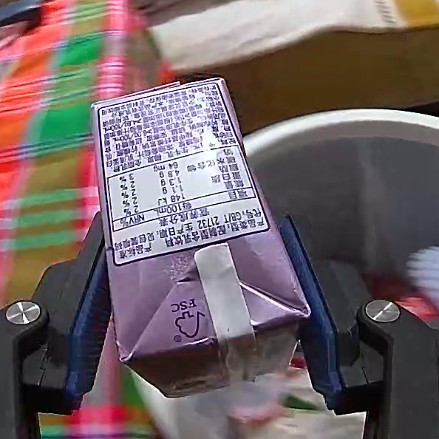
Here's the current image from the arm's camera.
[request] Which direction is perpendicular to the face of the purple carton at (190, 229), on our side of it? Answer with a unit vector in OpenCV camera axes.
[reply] [-0.07, -0.44, -0.89]
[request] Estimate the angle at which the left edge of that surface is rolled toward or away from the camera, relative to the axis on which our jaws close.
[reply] Away from the camera by 7°
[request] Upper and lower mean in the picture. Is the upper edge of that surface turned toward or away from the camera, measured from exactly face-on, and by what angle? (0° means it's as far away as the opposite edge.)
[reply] Away from the camera by 25°
